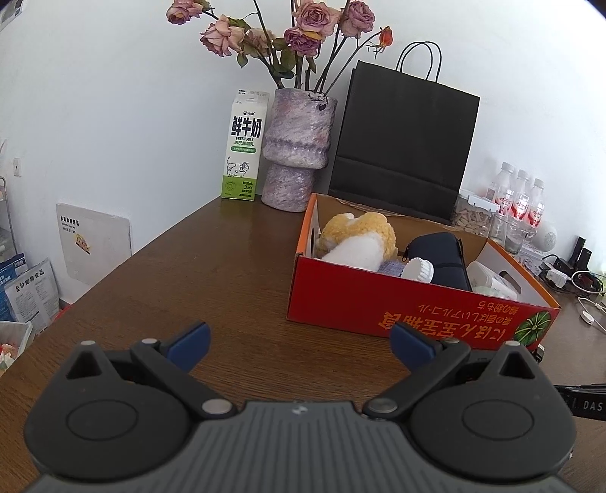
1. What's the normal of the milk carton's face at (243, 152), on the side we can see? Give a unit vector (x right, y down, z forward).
(0.11, 0.41, -0.90)
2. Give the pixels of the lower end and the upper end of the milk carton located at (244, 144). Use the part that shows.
(237, 198) and (253, 90)
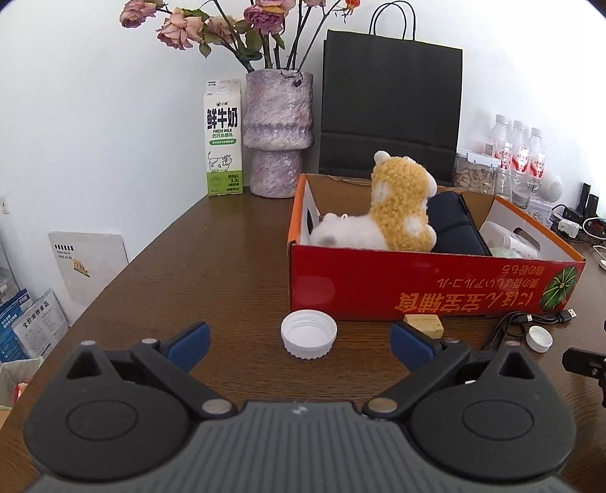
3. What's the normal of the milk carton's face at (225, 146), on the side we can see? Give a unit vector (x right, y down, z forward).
(0.17, 0.44, -0.88)
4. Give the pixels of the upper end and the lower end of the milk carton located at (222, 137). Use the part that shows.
(219, 80) and (227, 194)
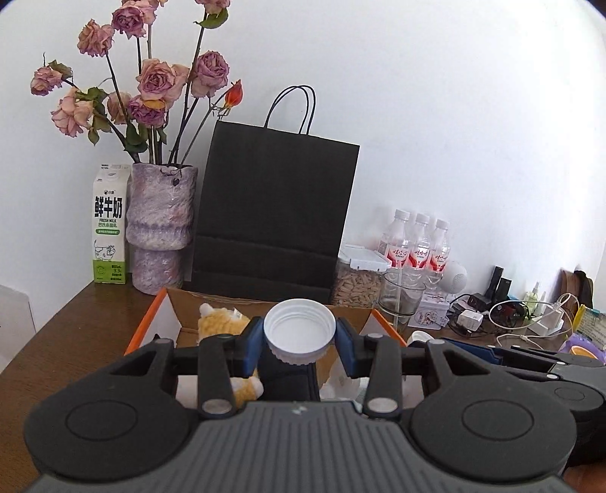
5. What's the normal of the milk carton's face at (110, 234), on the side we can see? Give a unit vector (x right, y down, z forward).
(0.40, 0.28, -0.87)
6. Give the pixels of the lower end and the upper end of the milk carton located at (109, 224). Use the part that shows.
(110, 284) and (113, 163)
